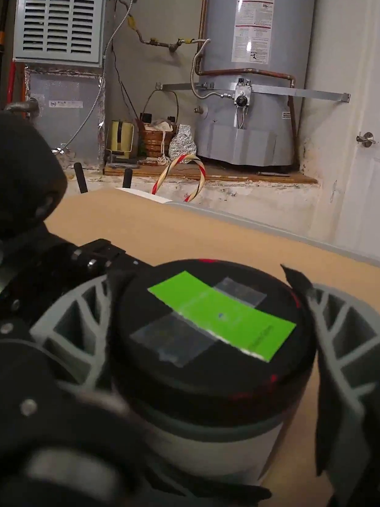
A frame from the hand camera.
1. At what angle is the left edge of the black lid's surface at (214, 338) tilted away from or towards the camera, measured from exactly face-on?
4 degrees towards
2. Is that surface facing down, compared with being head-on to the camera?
No
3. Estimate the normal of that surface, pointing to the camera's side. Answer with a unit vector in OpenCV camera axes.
(0.01, -0.80, -0.60)
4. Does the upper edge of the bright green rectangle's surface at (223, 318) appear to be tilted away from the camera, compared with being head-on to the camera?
Yes
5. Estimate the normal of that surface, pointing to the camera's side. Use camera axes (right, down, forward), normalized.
(0.01, -0.81, -0.58)
